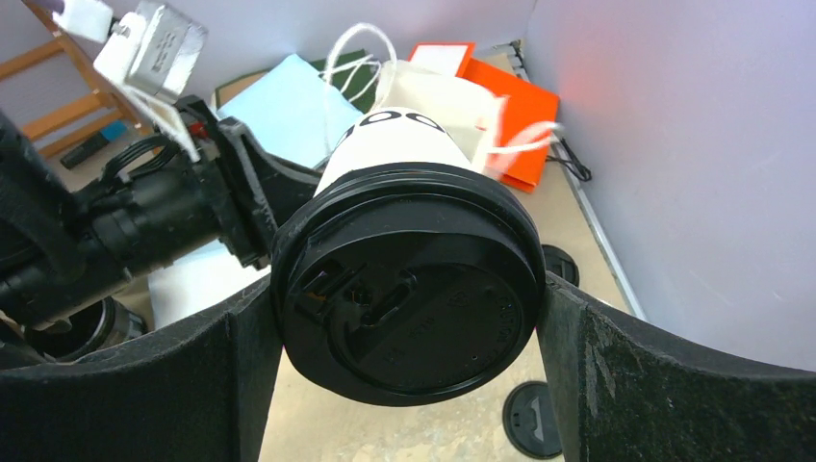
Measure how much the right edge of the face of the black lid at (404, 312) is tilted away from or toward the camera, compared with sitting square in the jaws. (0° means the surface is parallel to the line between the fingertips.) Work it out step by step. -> Normal (right, down, forward): x=0.09, y=0.52, z=-0.85
Line between the fingertips: x=1.00, y=0.00, z=-0.02
Result: away from the camera by 6°
